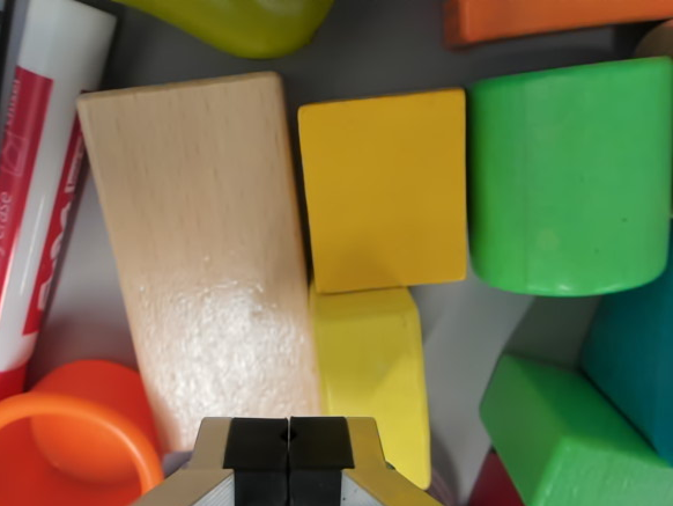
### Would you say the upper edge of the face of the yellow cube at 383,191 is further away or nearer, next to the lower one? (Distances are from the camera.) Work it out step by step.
Normal (right, down, forward): [0.05, 0.29, -0.95]
Result: Nearer.

